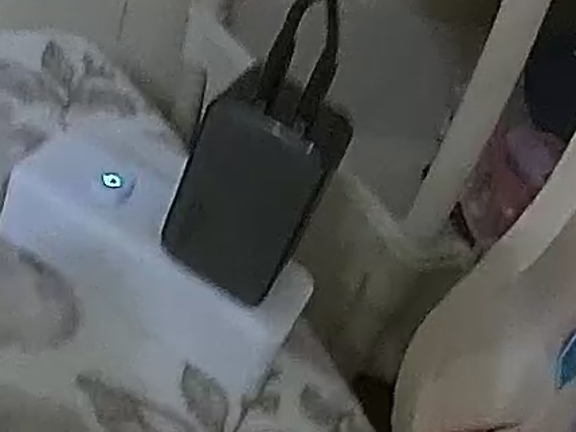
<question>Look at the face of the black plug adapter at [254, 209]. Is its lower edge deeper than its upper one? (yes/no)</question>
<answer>yes</answer>
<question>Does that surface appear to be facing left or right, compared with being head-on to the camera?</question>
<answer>left</answer>
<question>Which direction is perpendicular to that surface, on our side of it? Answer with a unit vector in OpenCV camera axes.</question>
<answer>(-0.26, 0.47, -0.84)</answer>
